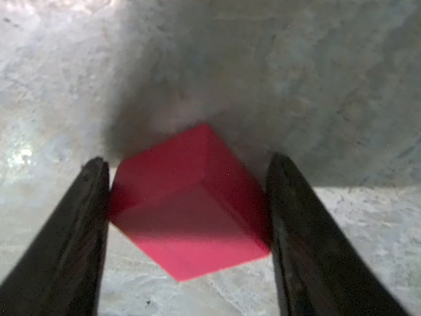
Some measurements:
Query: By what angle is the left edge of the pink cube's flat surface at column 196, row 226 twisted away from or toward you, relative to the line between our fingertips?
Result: Away from me by 5°.
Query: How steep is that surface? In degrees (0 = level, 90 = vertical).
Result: 2°.
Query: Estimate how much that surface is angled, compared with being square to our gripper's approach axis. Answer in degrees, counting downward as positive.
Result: 2
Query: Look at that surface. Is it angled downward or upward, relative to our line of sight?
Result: Downward.
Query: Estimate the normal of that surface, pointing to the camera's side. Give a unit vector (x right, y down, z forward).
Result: x=-0.04, y=0.78, z=-0.63
